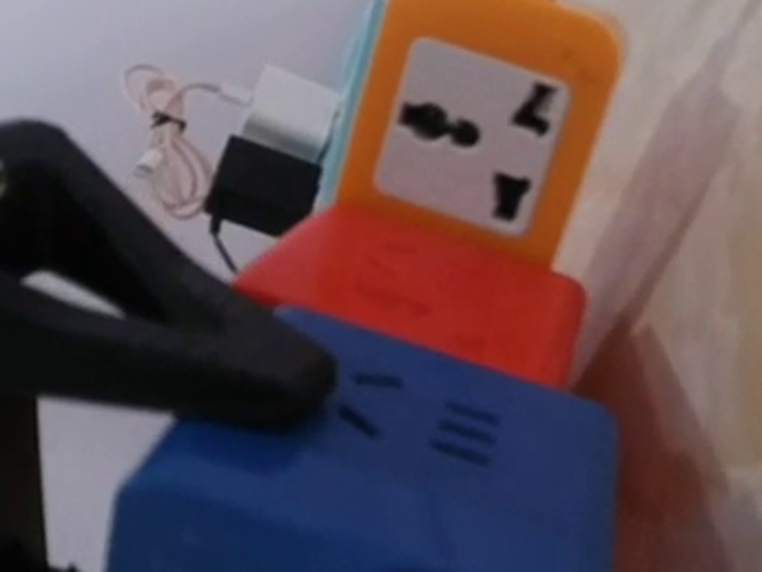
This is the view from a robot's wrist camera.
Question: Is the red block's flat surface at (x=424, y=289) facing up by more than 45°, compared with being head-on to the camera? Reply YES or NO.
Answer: YES

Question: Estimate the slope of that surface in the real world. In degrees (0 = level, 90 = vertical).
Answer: 80°

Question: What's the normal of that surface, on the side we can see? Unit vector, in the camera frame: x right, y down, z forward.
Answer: x=0.21, y=-0.90, z=-0.37

